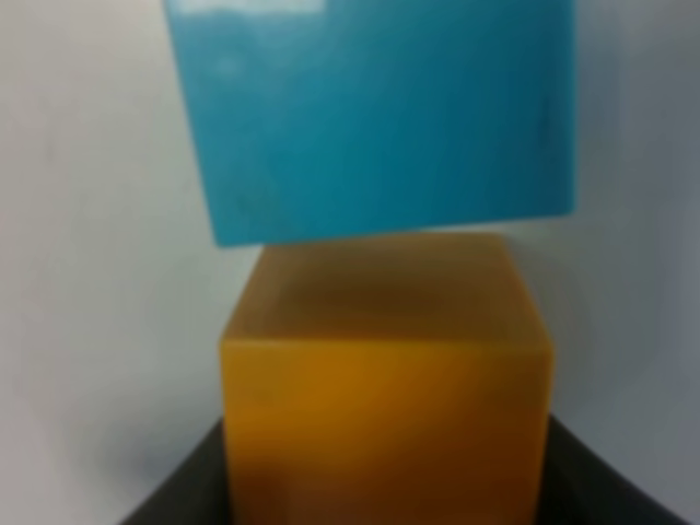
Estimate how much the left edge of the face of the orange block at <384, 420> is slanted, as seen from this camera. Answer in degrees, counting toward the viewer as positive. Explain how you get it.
Normal (right, down, forward): x=-0.05, y=0.38, z=-0.92
Result: -1
